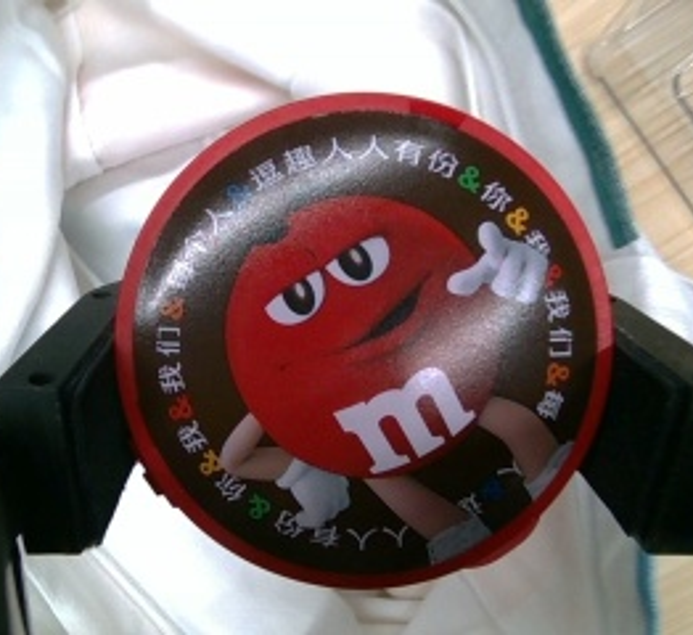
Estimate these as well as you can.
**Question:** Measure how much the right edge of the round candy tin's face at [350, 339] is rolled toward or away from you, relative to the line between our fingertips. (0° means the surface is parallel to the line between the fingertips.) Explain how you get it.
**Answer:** Normal (right, down, forward): x=0.04, y=0.09, z=-1.00
Line between the fingertips: x=1.00, y=0.00, z=0.06
Result: 1° toward me.

